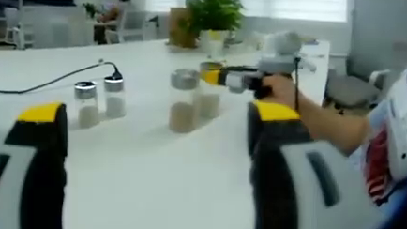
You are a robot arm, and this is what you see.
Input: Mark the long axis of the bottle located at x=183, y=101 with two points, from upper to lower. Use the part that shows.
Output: x=184, y=70 and x=182, y=132
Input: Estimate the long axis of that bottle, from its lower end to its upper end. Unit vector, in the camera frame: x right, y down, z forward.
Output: [0.05, -0.86, -0.50]
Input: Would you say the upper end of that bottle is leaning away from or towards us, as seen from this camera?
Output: Towards us.
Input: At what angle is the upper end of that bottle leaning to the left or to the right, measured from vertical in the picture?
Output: To the right by 2°.
